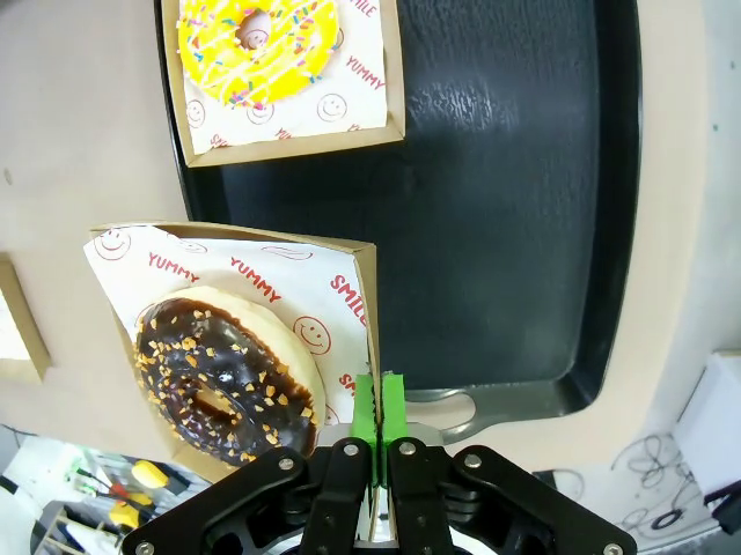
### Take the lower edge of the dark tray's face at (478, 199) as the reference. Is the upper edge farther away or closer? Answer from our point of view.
closer

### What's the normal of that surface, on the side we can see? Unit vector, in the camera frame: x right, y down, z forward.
(-0.07, 0.43, -0.90)

